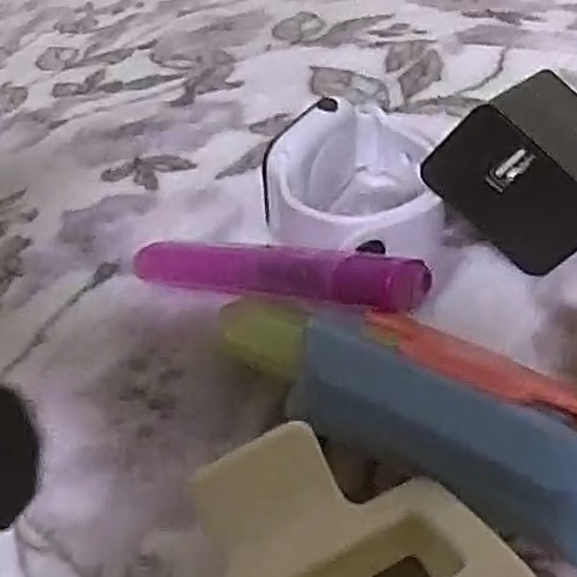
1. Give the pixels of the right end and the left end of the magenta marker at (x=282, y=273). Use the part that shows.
(x=430, y=290) and (x=134, y=265)
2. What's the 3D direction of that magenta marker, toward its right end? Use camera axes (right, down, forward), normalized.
x=0.78, y=0.09, z=-0.61
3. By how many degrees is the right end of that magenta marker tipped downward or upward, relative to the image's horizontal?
5° downward.
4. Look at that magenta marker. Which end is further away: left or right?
The left end.
